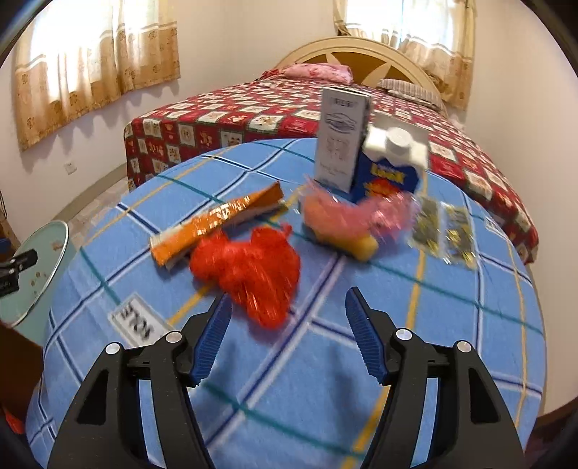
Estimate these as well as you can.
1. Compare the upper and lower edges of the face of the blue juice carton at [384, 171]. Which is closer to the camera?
the upper edge
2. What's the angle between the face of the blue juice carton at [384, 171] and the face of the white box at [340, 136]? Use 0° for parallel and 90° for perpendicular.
8°
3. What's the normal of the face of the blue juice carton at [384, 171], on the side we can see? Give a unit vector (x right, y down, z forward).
(-0.43, 0.60, -0.68)
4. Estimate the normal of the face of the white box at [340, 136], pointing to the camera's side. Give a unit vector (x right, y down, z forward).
(-0.55, 0.55, -0.63)
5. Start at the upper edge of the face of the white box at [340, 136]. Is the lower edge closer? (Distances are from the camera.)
no
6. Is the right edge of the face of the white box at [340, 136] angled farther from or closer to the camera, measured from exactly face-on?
closer to the camera
